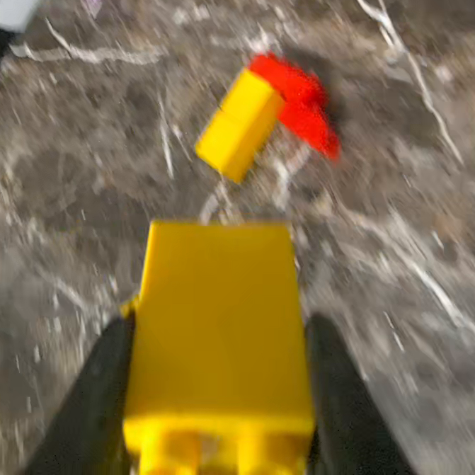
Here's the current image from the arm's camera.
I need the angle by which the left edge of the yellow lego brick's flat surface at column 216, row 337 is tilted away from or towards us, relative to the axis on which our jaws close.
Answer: 0°
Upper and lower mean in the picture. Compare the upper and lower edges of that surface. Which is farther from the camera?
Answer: Upper
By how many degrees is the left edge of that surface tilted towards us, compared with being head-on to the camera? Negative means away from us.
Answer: 1
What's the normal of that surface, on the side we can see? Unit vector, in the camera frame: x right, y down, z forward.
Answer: x=0.04, y=-0.64, z=-0.77
